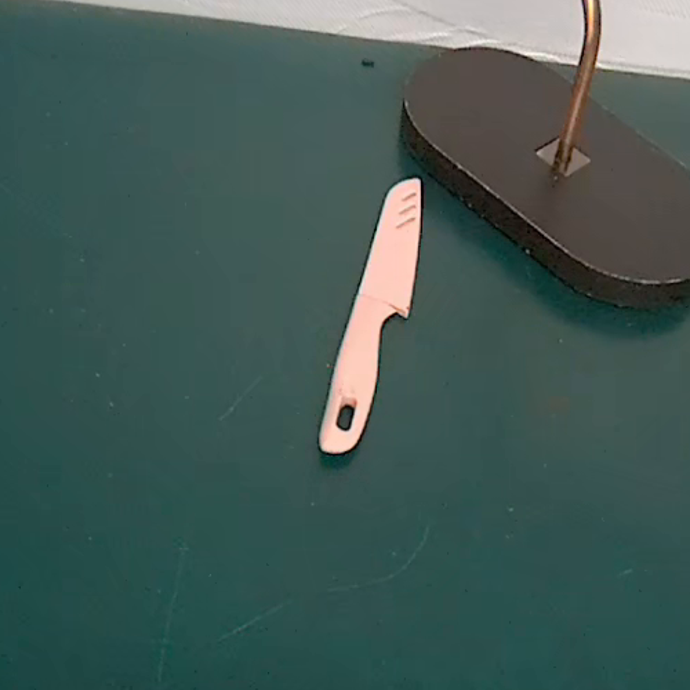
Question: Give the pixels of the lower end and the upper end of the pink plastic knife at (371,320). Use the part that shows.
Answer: (331,454) and (415,177)

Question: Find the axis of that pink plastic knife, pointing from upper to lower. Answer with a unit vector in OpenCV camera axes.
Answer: [-0.24, 0.68, -0.69]

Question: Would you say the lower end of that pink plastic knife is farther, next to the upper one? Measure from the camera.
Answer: no

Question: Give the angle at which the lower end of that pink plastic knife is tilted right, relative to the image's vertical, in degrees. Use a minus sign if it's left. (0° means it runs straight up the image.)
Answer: -17

